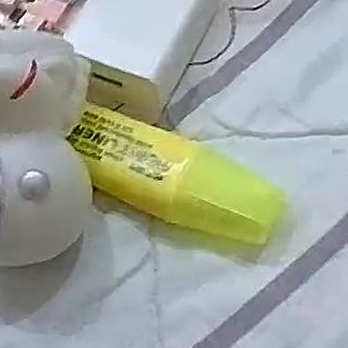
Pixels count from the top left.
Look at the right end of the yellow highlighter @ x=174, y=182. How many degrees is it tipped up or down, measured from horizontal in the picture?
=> Down by 25°
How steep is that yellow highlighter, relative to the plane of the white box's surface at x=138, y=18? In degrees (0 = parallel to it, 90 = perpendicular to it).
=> 0°
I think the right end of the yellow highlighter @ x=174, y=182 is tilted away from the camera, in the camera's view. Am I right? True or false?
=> False
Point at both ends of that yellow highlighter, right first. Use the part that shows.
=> x=278, y=229 and x=70, y=131
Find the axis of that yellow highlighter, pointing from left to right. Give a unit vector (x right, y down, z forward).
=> [0.87, 0.43, -0.24]
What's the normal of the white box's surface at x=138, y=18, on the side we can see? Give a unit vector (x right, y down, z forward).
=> [-0.05, -0.42, -0.90]
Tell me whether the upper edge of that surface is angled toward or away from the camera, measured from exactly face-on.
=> Away
